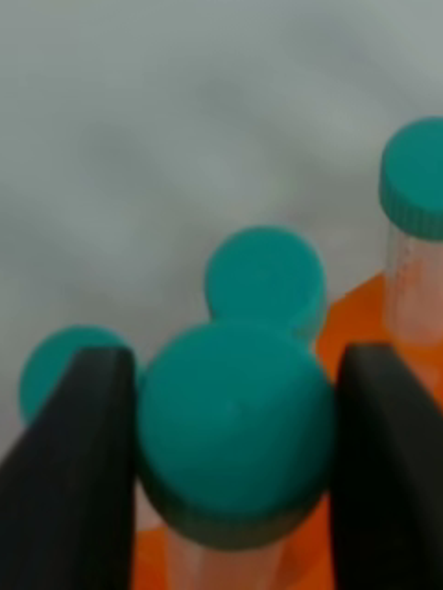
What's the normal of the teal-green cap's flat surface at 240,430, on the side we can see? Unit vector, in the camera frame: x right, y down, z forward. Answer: x=0.00, y=-0.49, z=-0.87
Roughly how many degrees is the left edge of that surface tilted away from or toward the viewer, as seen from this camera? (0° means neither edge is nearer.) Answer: toward by 1°
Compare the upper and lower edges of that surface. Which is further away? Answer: upper
